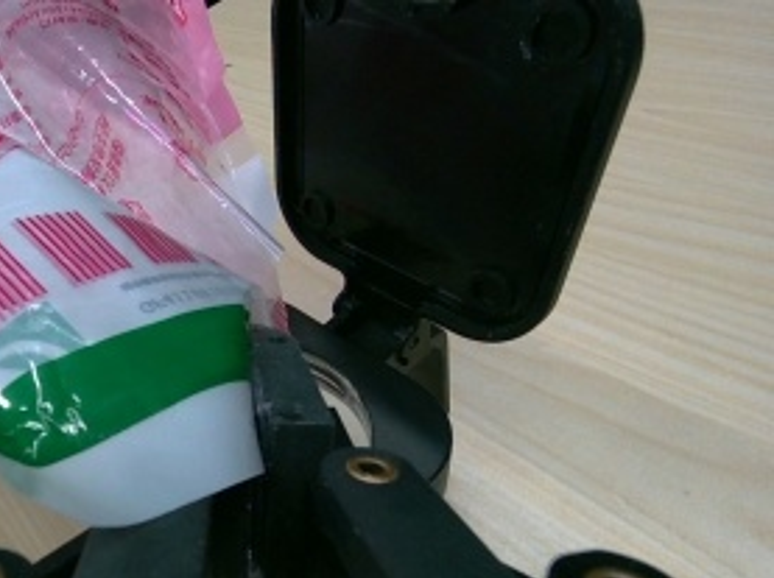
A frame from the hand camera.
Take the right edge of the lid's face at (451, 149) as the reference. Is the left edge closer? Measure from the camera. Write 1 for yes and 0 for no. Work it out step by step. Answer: Normal (right, down, forward): (-0.64, 0.44, -0.63)
Result: 0
